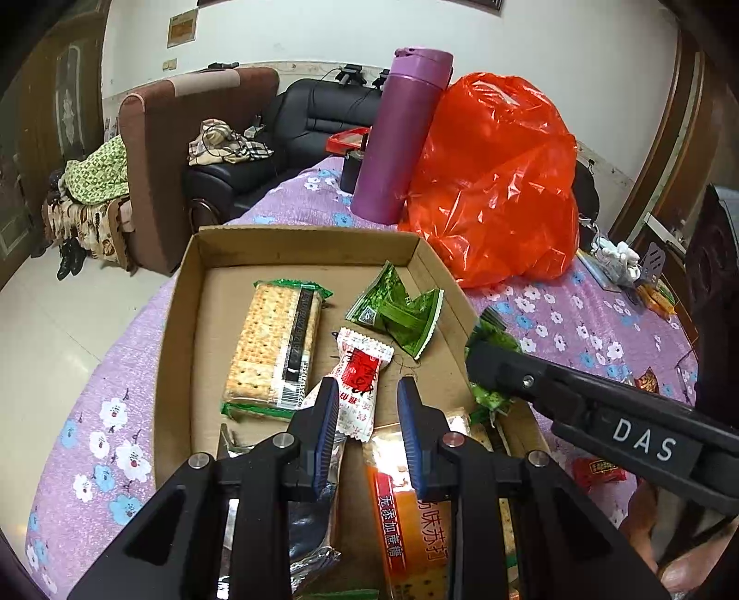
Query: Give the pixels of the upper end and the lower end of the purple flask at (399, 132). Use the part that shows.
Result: (429, 46) and (371, 221)
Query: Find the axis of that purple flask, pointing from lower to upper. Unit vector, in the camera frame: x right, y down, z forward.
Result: (0.27, -0.76, -0.59)
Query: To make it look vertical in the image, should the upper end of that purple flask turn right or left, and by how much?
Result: turn it left by 18°
